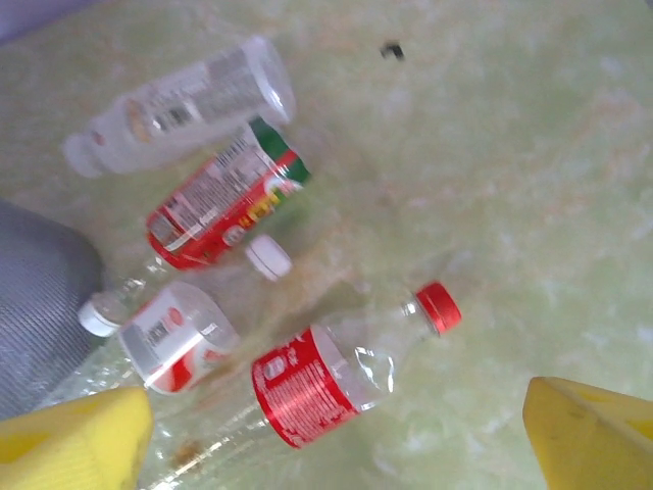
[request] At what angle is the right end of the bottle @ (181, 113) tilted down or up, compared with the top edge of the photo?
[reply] up by 25°
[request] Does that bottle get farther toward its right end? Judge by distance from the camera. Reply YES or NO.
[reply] NO
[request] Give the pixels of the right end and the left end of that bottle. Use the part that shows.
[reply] (282, 65) and (70, 165)
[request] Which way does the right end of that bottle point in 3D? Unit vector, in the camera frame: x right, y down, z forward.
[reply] x=0.92, y=-0.32, z=-0.22
